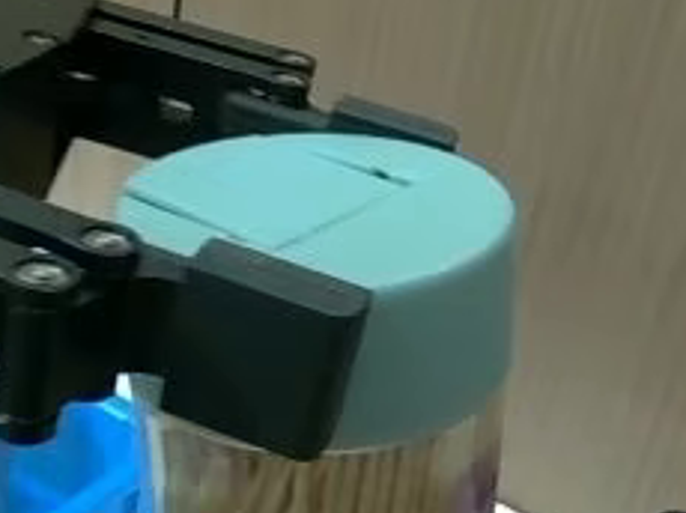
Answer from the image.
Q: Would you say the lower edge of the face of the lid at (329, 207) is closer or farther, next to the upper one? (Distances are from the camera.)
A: closer
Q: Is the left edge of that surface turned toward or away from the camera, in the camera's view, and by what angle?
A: 5° toward
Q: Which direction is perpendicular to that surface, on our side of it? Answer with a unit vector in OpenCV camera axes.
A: [0.04, -0.89, -0.46]
